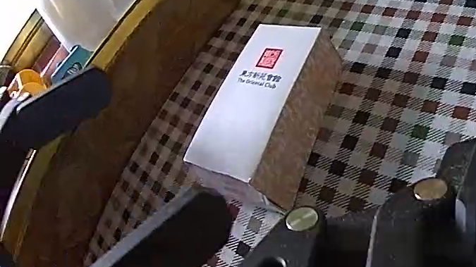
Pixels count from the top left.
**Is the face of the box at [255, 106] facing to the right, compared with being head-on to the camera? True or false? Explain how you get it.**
Normal (right, down, forward): (-0.55, -0.51, -0.66)
Result: false

